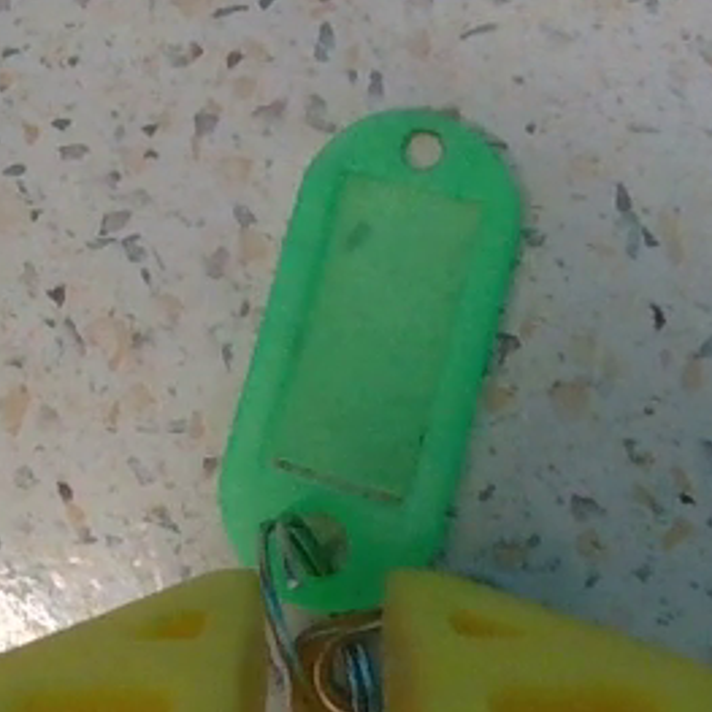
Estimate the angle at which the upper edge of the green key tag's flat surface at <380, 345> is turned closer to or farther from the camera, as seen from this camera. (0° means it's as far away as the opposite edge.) 0°
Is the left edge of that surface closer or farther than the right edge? farther
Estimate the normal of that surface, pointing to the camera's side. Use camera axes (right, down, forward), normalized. [-0.19, 0.01, -0.98]
